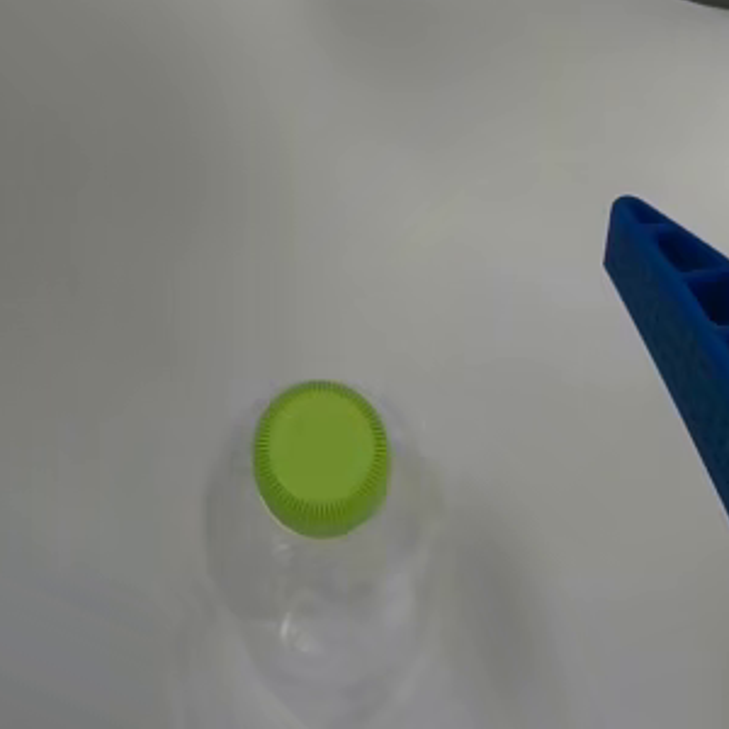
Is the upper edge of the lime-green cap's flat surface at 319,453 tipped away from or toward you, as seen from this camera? Away from me.
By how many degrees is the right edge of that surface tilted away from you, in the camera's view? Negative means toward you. -2
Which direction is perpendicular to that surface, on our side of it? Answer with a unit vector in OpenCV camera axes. x=0.01, y=-0.35, z=-0.94
